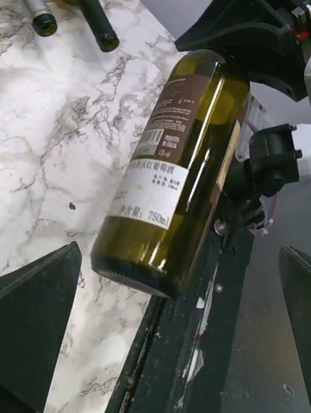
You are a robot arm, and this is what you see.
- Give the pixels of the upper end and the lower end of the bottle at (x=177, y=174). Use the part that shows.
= (x=222, y=54) and (x=134, y=288)
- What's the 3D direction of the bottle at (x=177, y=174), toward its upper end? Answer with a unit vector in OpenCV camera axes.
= [0.34, -0.89, 0.30]
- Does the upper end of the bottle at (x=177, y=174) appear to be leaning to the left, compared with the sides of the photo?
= No.
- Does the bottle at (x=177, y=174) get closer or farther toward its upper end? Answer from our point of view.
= Farther.
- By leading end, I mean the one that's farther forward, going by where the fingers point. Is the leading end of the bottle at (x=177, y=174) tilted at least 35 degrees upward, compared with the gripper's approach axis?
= No.
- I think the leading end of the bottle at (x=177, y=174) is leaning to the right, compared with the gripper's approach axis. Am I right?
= Yes.
